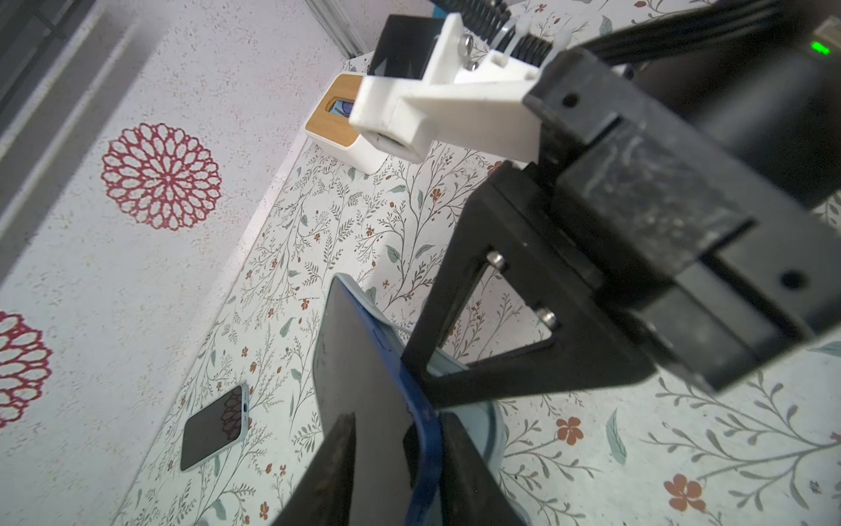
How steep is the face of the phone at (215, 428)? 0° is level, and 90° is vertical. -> 1°
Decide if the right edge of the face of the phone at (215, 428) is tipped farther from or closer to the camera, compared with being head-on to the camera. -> Closer to the camera
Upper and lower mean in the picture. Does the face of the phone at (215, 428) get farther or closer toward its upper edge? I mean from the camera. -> Farther
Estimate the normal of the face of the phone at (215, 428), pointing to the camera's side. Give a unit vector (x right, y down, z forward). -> (-0.46, -0.38, -0.81)
